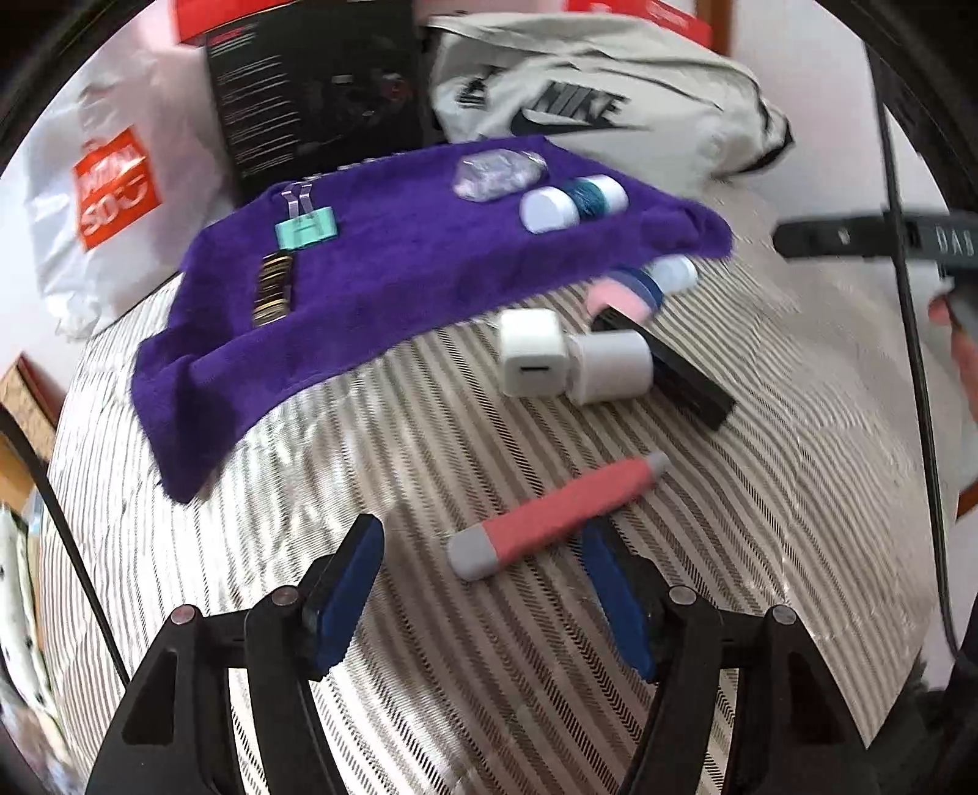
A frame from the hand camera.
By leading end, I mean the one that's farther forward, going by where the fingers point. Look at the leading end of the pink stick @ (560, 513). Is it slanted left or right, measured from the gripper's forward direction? right
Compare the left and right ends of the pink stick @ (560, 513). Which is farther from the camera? right
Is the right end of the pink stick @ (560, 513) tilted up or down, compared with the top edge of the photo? up
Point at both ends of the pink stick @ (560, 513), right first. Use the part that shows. (665, 454) and (450, 564)
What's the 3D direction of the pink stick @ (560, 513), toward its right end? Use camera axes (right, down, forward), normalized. x=0.90, y=-0.35, z=0.26
